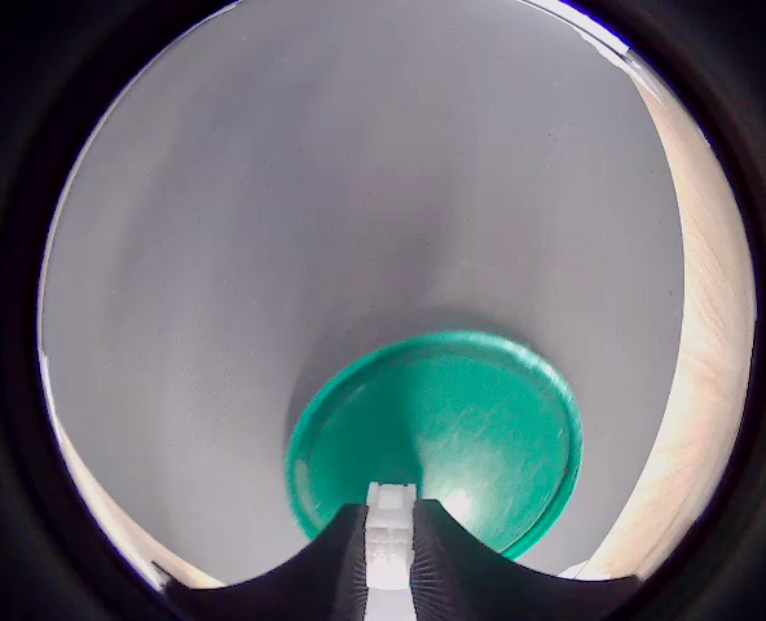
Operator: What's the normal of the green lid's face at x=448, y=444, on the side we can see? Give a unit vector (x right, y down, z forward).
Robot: x=0.02, y=-0.03, z=-1.00
